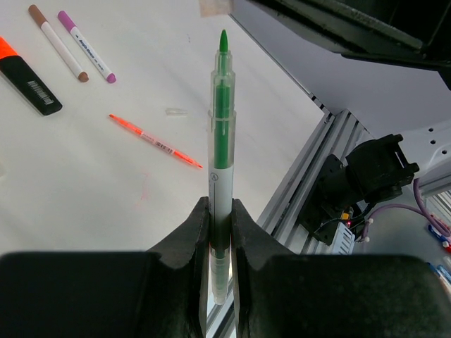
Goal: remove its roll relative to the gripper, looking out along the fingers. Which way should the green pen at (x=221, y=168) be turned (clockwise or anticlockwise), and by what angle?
Turn it 1 deg anticlockwise.
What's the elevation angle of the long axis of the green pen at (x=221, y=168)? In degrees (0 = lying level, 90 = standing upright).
48 deg.
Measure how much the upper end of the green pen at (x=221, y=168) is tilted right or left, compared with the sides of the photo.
1 deg right.
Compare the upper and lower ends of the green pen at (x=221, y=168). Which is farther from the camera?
The lower end.
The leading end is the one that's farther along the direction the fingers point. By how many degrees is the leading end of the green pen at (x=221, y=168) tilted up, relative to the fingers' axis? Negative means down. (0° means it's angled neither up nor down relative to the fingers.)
67
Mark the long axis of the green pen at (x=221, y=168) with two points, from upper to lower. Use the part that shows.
(x=224, y=30) and (x=219, y=304)
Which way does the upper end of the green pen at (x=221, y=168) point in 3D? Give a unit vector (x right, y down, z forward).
[0.02, -0.90, -0.44]
